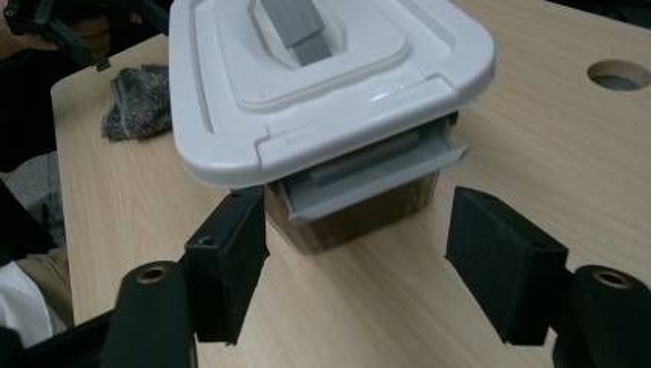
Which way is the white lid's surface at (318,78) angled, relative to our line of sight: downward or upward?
Upward
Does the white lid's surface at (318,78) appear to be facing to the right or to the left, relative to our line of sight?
To the left
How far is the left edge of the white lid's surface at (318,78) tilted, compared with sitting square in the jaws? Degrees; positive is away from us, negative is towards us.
10
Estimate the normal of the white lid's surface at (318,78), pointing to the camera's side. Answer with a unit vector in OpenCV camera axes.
(-0.17, -0.60, -0.78)
